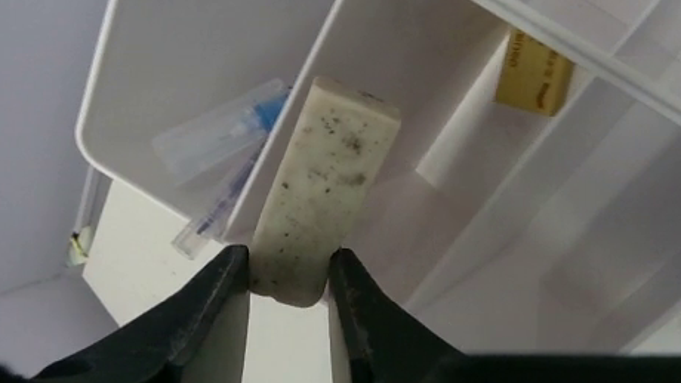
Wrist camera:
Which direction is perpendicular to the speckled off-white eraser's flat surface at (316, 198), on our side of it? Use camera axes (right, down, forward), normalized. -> (-0.03, 0.41, -0.91)
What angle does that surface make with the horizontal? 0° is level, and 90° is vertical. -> 36 deg.
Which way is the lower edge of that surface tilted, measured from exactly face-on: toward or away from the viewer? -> Away.
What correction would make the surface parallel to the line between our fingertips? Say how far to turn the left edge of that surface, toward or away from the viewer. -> Turn it toward the viewer by 4 deg.
